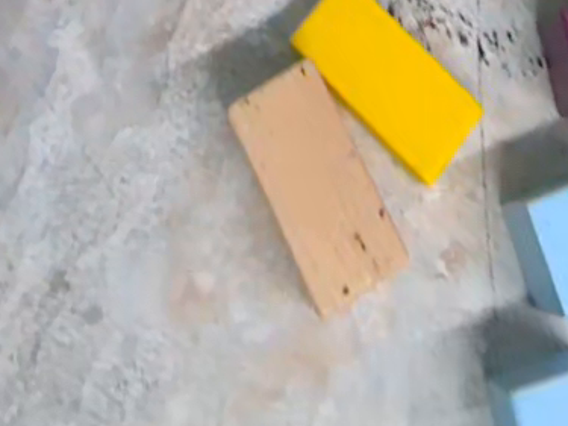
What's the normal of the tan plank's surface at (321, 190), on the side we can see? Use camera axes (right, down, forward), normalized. (0.04, 0.00, -1.00)
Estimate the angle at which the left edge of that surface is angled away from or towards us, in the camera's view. towards us by 4 degrees
